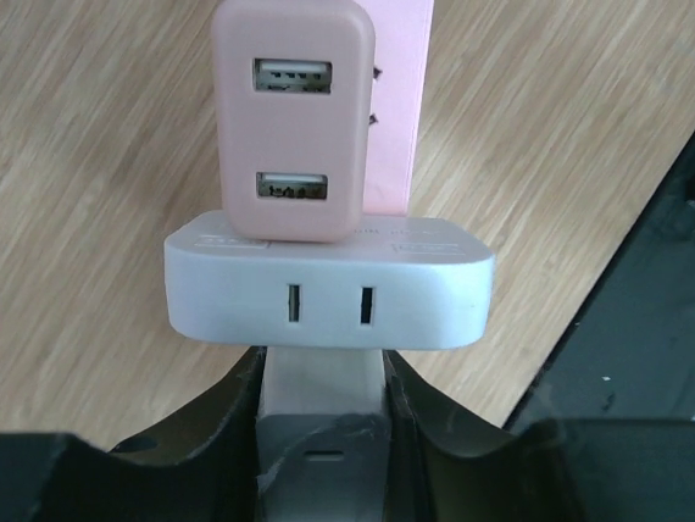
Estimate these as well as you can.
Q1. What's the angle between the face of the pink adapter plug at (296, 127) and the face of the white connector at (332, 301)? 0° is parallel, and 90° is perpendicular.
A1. 10°.

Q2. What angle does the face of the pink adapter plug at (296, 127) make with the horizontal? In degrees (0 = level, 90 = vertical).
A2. 22°.

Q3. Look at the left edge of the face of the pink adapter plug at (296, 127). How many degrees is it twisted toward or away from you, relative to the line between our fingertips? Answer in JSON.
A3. {"direction": "away", "degrees": 2}

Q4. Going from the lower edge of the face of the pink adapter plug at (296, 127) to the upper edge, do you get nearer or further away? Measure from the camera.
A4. Nearer.

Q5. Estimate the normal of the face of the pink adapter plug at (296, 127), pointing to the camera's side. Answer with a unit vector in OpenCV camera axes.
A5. (0.01, 0.40, -0.91)

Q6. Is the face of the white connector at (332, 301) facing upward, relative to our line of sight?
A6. No.

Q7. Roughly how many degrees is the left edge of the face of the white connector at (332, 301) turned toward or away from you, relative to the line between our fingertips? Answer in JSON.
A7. {"direction": "none", "degrees": 0}

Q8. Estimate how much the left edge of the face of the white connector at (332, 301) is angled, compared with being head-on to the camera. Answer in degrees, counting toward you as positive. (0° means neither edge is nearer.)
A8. 0

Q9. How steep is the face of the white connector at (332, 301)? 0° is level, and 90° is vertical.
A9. 14°.

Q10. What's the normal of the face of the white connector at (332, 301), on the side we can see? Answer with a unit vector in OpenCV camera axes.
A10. (0.03, 0.24, -0.97)

